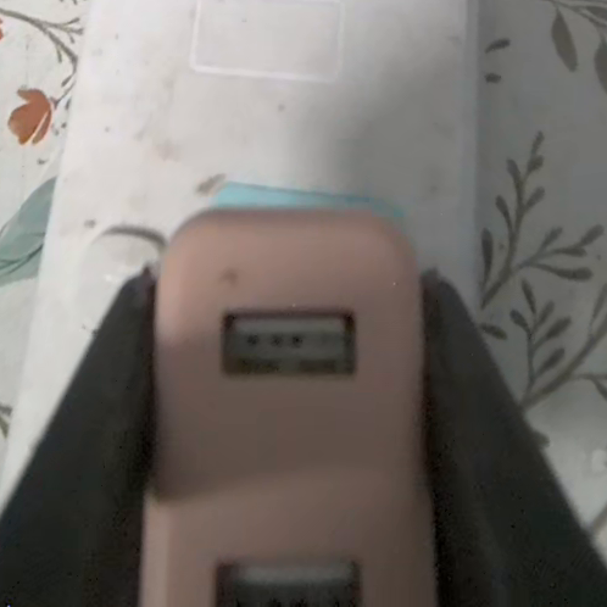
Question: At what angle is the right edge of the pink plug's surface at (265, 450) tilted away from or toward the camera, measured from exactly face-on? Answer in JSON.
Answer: {"direction": "toward", "degrees": 4}

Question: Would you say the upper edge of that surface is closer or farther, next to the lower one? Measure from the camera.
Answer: Closer

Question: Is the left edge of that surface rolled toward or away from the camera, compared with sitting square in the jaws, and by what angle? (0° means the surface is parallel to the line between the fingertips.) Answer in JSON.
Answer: {"direction": "away", "degrees": 3}

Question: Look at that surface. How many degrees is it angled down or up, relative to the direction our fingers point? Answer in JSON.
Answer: {"direction": "up", "degrees": 45}

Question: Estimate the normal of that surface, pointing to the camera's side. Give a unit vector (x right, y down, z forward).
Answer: x=-0.02, y=0.15, z=-0.99

